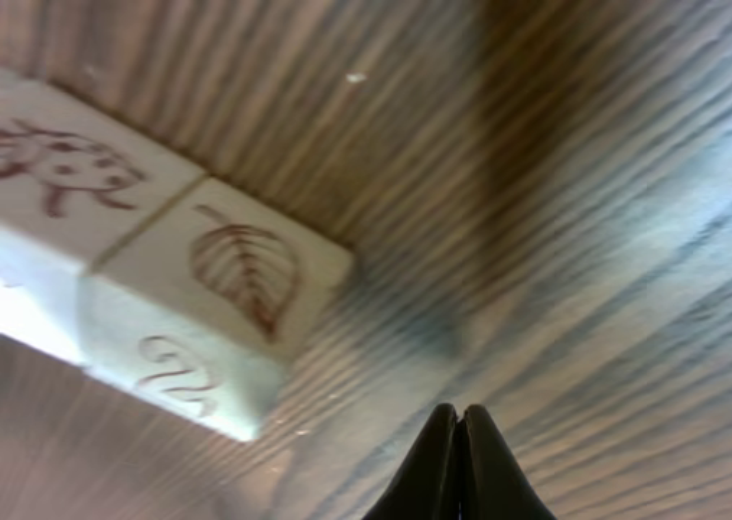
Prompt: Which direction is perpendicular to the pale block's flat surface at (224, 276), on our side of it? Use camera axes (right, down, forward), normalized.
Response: x=0.35, y=-0.55, z=-0.76

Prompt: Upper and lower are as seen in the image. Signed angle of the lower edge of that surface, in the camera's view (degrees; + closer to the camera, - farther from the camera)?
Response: 32

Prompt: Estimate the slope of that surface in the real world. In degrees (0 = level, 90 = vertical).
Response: 84°

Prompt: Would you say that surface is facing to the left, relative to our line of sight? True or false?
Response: False

